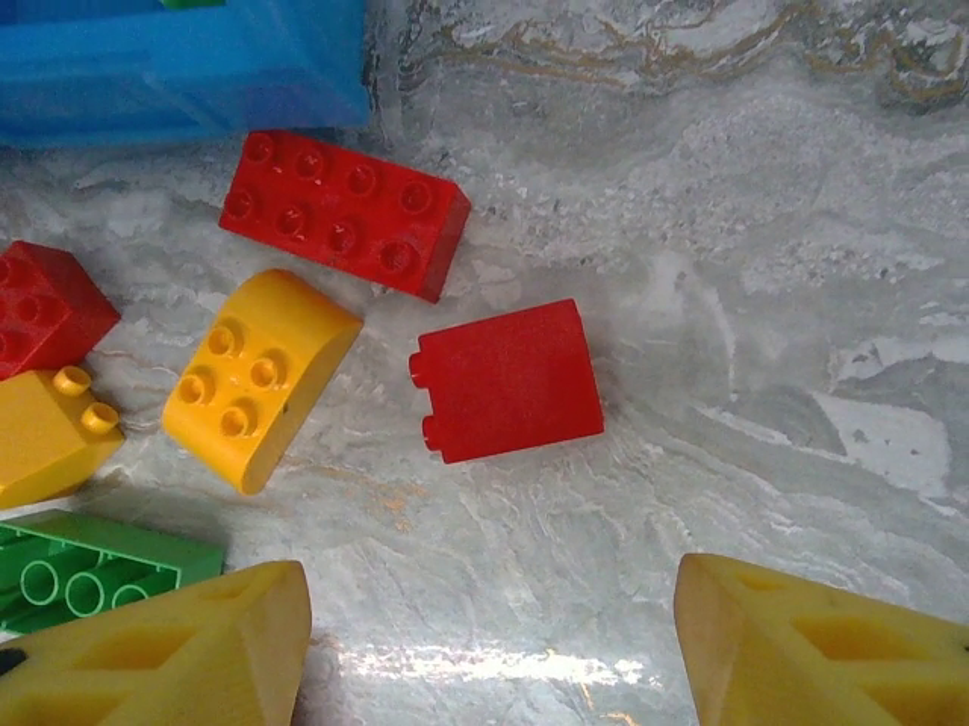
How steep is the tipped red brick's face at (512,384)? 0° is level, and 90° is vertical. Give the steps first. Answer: Normal (right, down, forward): [-0.18, -0.03, -0.98]
Up: [-0.20, -0.03, -0.98]
Result: 1°
